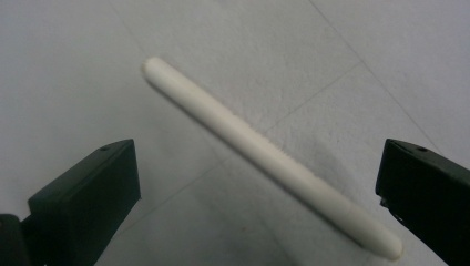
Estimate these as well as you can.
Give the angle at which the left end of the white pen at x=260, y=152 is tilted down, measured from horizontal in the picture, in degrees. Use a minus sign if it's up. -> -37
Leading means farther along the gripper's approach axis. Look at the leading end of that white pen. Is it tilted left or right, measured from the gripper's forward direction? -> left
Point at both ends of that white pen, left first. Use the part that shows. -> x=142, y=63 and x=400, y=257
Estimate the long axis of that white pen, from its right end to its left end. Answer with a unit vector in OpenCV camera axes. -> x=-0.79, y=-0.60, z=0.10
